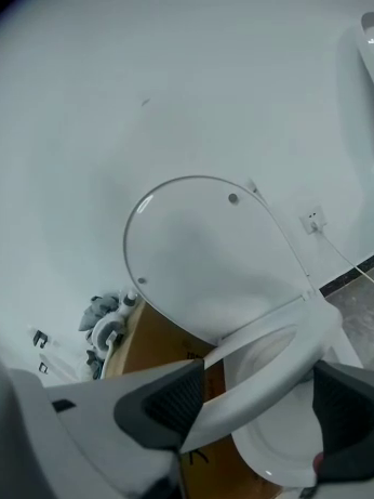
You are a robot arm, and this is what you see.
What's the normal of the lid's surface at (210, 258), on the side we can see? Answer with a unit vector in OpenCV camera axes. [-0.25, 0.41, -0.87]
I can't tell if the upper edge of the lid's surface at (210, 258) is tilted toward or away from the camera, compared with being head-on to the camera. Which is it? toward the camera
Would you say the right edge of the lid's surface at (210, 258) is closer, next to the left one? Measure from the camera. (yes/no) yes
